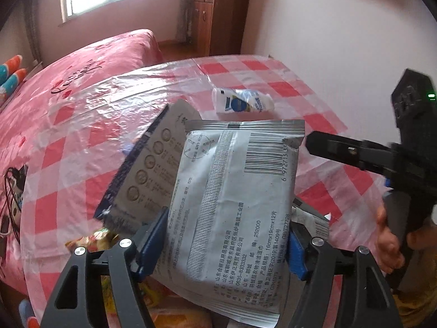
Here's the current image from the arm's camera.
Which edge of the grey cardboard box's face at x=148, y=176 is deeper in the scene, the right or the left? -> the right edge
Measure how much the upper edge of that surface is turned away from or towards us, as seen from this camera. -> 3 degrees away from us
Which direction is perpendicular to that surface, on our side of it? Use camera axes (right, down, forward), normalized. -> [0.66, -0.11, -0.74]
